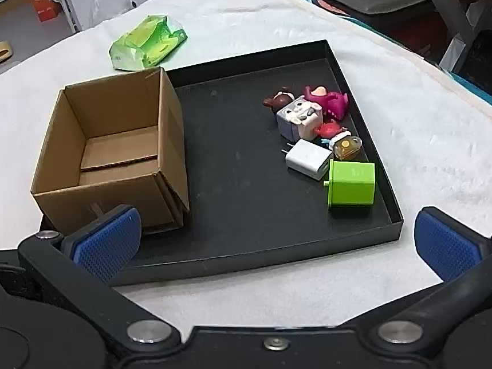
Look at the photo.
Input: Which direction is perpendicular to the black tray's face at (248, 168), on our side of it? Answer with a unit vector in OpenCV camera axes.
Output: (-0.19, -0.62, -0.77)
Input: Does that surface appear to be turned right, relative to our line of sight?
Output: No.
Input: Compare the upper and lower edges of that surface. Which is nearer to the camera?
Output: Lower.
